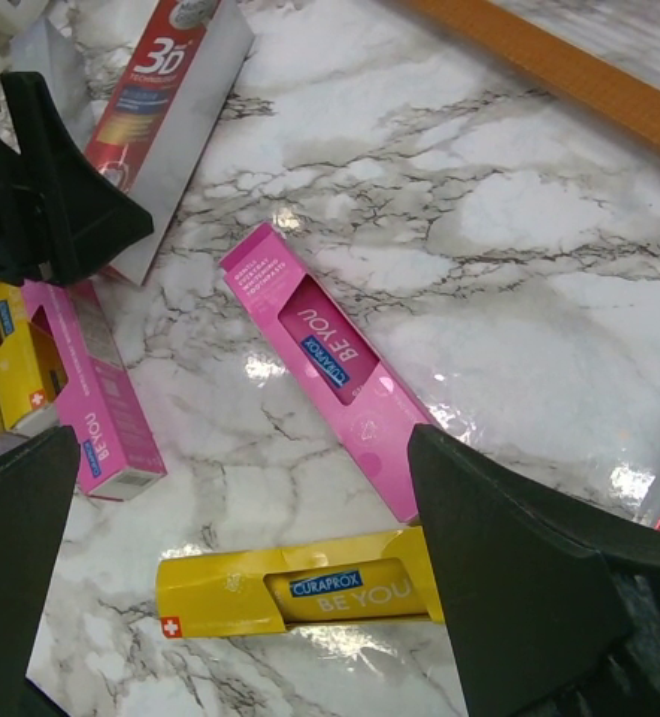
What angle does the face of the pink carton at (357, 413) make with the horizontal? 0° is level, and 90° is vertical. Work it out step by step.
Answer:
Normal (right, down, forward): [-0.34, -0.27, -0.90]
Up: [-0.34, -0.28, -0.90]
Result: 0 degrees
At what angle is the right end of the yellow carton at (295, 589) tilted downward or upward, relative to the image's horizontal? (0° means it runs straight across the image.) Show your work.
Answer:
Ends: right (434, 571); left (157, 606)
Result: Upward by 7 degrees
